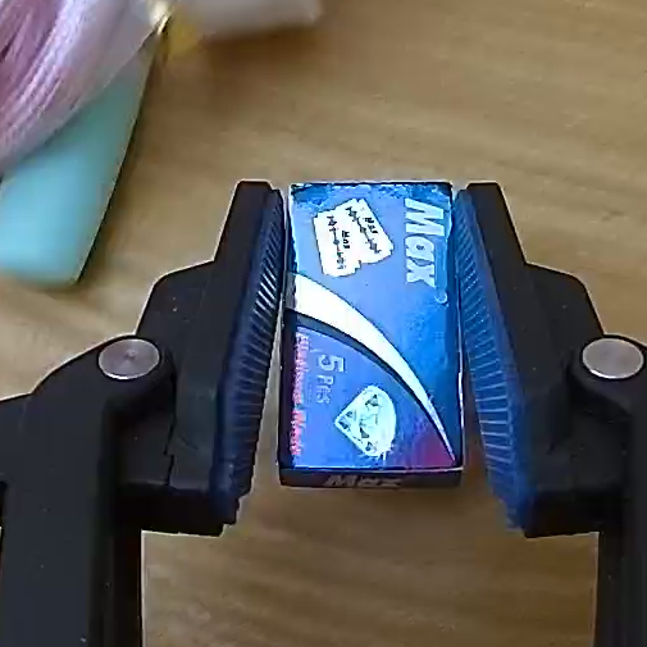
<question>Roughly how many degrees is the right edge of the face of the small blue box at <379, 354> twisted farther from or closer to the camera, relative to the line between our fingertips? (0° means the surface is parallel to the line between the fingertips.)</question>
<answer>2° farther</answer>
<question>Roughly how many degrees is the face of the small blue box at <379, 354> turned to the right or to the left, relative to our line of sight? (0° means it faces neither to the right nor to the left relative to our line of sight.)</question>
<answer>3° right</answer>
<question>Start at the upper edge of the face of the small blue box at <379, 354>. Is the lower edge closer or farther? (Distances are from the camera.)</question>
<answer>closer</answer>
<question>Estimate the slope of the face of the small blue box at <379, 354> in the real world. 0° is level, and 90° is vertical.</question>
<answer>4°</answer>
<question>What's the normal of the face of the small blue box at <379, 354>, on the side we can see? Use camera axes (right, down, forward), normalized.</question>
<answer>[0.00, -0.36, -0.93]</answer>
